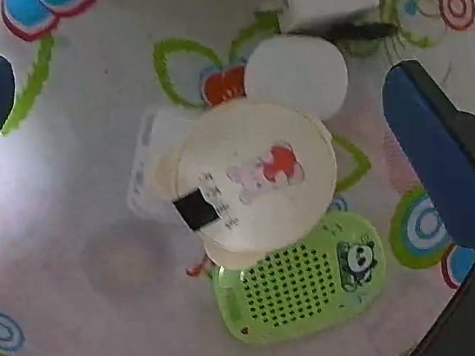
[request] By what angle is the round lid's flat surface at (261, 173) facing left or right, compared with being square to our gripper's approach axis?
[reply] 2° right.
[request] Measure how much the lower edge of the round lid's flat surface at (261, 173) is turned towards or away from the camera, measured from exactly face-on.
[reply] 5° away from the camera.
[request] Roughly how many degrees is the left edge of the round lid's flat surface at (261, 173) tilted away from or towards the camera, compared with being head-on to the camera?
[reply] 10° towards the camera.
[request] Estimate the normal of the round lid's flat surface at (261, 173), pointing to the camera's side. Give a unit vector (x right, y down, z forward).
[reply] x=0.13, y=0.10, z=-0.99
